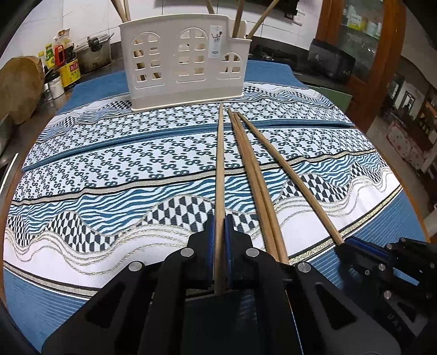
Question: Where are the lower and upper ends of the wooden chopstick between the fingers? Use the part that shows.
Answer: 218,293 and 220,103

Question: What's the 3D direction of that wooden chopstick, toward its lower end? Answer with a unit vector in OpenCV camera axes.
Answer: (-0.01, 0.78, -0.63)

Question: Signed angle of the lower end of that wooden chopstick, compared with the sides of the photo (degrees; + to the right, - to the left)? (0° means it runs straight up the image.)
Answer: -1

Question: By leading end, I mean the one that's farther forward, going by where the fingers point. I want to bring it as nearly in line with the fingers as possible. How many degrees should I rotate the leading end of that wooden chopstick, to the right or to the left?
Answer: turn it 1 degree to the left

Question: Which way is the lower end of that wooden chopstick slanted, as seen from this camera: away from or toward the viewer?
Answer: toward the viewer

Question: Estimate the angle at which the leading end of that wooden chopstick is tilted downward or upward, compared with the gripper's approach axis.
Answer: 36 degrees upward

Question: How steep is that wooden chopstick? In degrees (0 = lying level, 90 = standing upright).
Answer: 2 degrees

